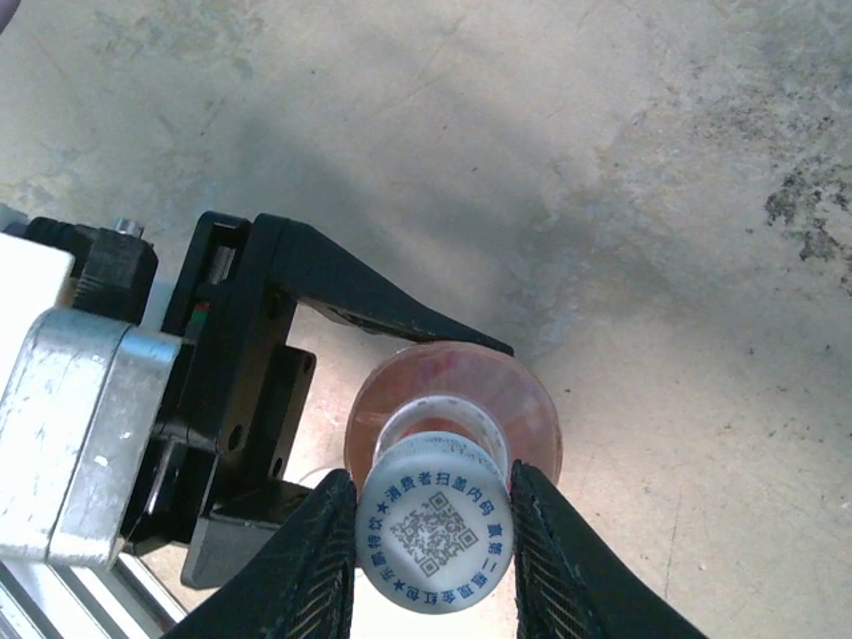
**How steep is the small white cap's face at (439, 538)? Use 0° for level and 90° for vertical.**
9°

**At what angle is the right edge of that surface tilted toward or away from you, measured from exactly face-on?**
toward by 4°

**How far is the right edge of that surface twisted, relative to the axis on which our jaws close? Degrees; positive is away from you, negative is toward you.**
-3

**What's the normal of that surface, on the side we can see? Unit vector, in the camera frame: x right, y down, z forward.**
[-0.08, 0.00, -1.00]

